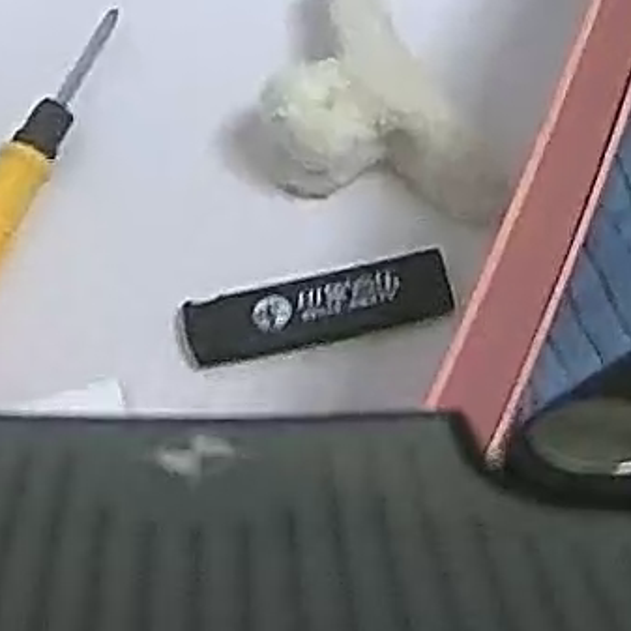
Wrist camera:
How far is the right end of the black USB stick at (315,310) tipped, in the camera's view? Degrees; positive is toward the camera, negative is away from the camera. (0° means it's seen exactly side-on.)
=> 1
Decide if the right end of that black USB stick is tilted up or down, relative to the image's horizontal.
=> up
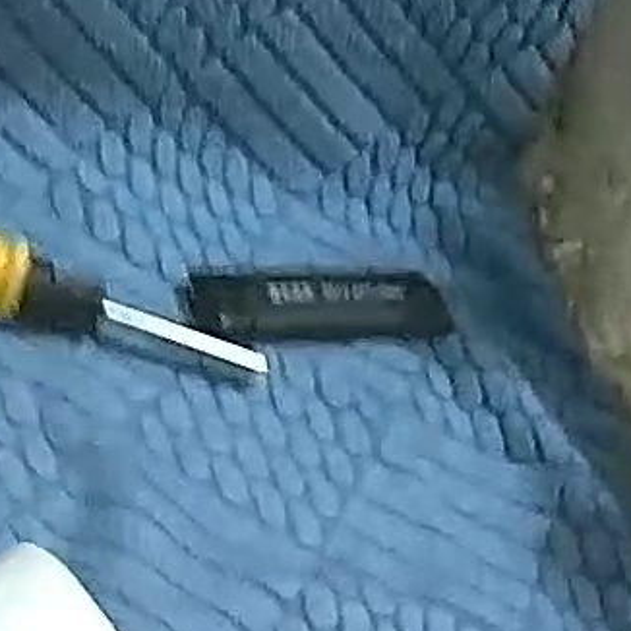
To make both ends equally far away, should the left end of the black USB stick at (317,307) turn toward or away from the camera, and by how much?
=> turn it away from the camera by 36 degrees
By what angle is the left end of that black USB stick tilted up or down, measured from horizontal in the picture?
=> up by 1 degree
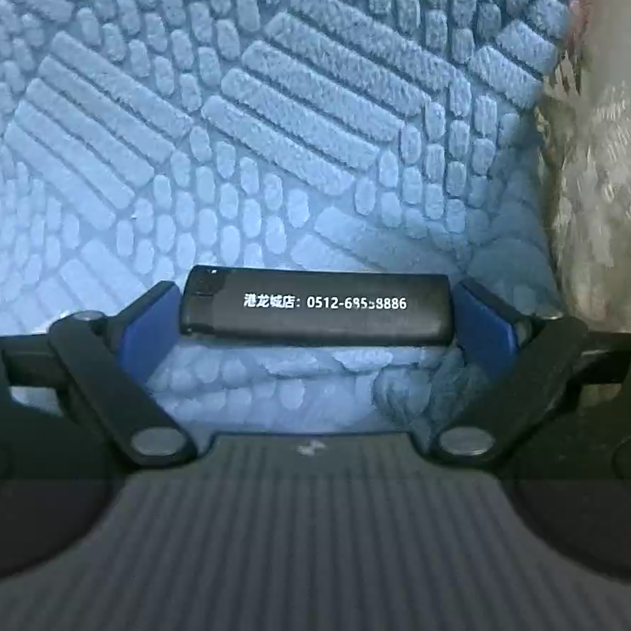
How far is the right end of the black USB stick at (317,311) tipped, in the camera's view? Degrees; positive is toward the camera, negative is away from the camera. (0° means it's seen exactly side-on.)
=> 1
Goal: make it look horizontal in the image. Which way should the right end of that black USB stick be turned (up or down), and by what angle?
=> turn it up by 3 degrees
